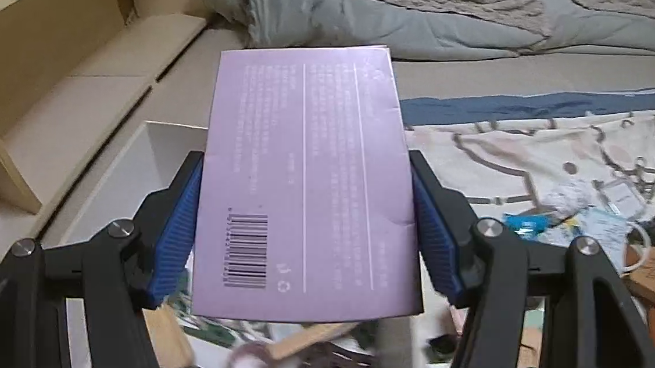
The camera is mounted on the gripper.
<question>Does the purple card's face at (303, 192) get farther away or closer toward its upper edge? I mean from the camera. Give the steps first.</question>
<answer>Normal (right, down, forward): x=0.03, y=-0.33, z=-0.94
Result: farther away</answer>
